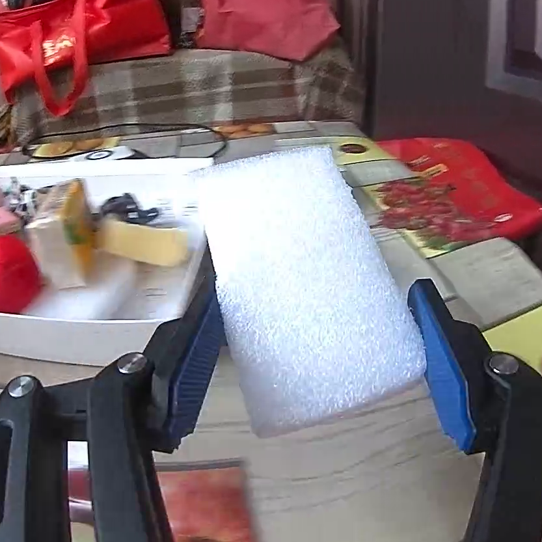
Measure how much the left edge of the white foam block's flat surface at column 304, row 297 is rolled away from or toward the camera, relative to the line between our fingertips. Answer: 2° away
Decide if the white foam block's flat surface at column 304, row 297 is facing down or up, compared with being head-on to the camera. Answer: Up
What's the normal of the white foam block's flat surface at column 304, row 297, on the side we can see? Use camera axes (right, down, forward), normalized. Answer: [-0.14, -0.39, -0.91]
